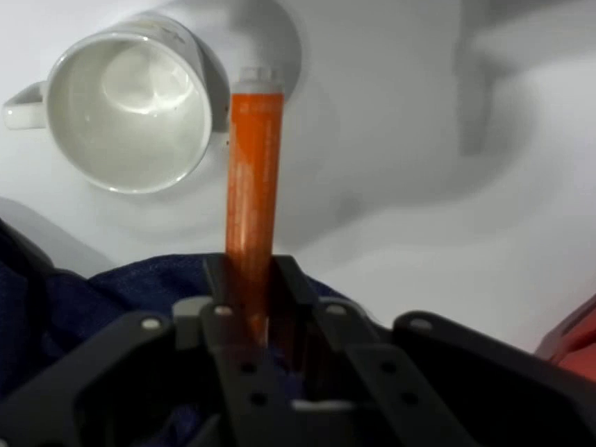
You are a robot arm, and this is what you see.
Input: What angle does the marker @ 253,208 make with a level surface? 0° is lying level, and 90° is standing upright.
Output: 20 deg.
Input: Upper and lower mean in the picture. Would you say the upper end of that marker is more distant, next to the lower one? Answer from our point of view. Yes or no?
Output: No.
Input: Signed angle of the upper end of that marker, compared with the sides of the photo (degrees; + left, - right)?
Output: -3
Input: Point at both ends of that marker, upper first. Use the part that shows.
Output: 259,67 and 247,344
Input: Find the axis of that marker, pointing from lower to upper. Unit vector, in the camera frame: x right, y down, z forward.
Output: [0.06, -0.97, -0.24]
